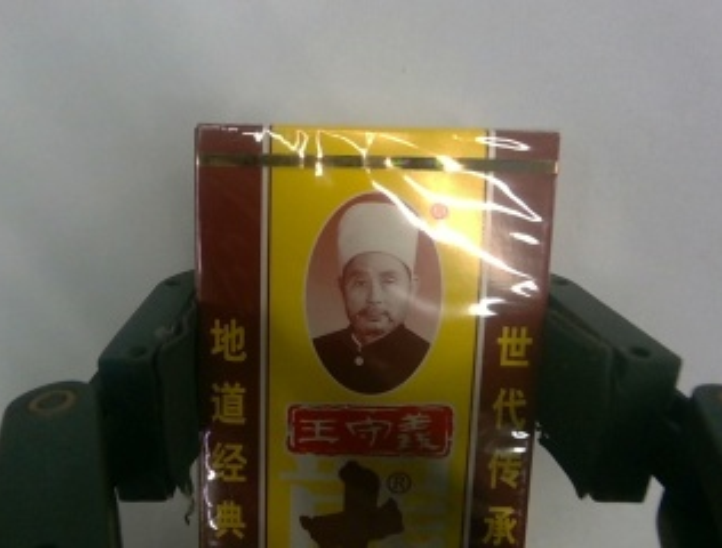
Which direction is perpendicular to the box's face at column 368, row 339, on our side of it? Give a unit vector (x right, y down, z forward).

(0.07, 0.16, -0.98)

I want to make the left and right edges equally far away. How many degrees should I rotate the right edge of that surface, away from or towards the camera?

Turn it 5 degrees towards the camera

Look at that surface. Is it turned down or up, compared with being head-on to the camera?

Down

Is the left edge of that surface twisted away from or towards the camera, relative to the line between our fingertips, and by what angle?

2 degrees away from the camera

